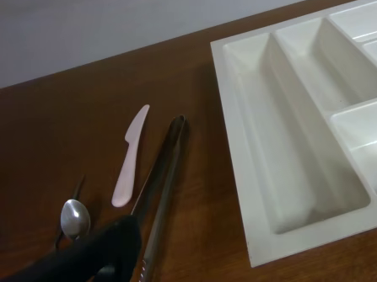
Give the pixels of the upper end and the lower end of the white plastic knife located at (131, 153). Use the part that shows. (141, 103) and (120, 207)
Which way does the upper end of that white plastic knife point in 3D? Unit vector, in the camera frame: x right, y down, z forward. (-0.01, -0.68, 0.73)
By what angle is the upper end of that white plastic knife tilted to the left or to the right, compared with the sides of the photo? 11 deg right.
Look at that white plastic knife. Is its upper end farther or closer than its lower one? Farther.
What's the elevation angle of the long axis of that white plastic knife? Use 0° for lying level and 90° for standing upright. 1 deg.
